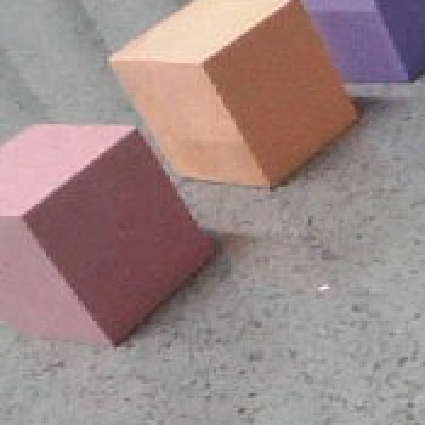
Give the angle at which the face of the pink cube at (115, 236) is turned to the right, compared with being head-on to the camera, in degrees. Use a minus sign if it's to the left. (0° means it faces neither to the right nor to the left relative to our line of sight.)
35

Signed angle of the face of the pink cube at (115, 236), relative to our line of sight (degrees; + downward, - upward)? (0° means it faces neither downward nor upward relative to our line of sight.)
5

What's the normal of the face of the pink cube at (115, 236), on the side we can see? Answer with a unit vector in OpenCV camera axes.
x=0.62, y=0.06, z=-0.79

